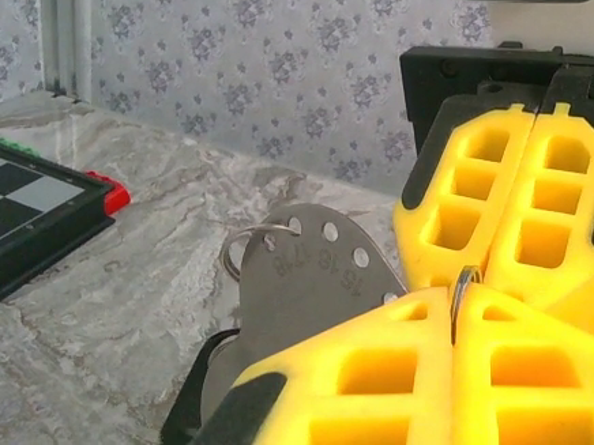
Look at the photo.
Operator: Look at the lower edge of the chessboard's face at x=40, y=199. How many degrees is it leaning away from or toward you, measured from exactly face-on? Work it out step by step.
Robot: Normal (right, down, forward): x=0.12, y=-0.79, z=-0.60
Result: 55° toward me.
